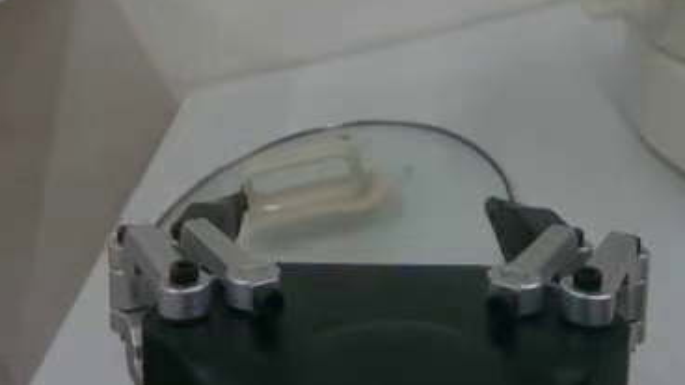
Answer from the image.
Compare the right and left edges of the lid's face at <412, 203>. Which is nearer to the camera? Right.
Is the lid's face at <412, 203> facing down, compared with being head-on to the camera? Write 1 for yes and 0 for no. 0
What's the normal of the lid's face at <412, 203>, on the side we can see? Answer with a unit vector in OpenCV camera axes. x=-0.25, y=-0.77, z=-0.59
